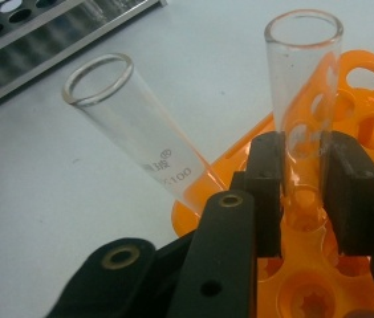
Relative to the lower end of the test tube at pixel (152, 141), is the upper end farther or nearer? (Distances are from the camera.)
Nearer.
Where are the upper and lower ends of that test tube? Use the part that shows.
(82, 65) and (211, 204)
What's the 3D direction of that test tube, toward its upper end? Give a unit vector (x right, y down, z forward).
[-0.47, -0.58, -0.66]
